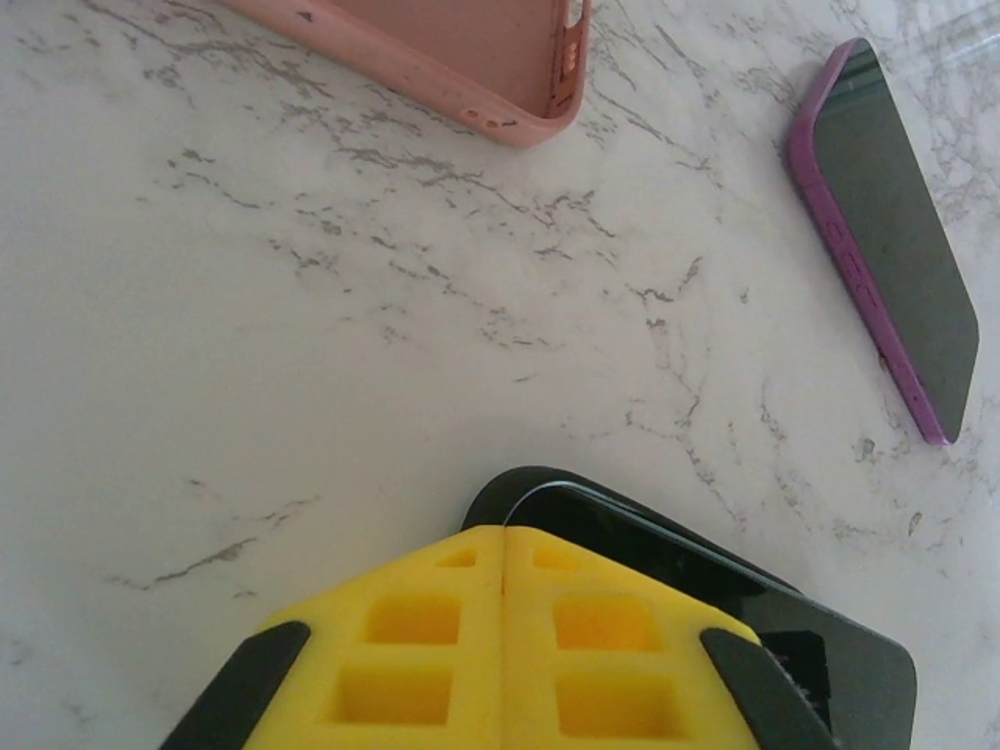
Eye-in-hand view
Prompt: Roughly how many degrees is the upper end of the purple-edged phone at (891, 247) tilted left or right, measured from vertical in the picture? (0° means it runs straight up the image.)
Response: 21 degrees left.

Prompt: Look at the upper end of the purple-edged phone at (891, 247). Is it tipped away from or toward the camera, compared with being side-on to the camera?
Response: Toward.

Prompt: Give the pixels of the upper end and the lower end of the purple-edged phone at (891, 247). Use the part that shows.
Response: (819, 57) and (963, 440)

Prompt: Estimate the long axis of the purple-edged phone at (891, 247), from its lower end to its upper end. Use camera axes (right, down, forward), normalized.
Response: (-0.54, -0.76, -0.36)

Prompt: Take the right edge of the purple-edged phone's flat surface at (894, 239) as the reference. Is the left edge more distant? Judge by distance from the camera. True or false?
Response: False.

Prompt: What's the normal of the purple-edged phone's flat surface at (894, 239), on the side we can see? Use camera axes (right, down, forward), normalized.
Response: (0.60, -0.05, -0.80)

